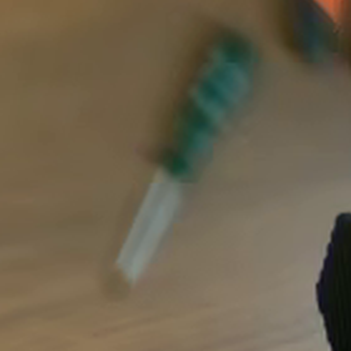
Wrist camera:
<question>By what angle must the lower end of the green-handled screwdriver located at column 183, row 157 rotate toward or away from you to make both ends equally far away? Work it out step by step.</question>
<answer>Ends: lower column 123, row 281; upper column 242, row 36
Axis, upper to lower (right, down, forward): [-0.46, 0.89, 0.00]
Result: turn it 2 deg away from me</answer>
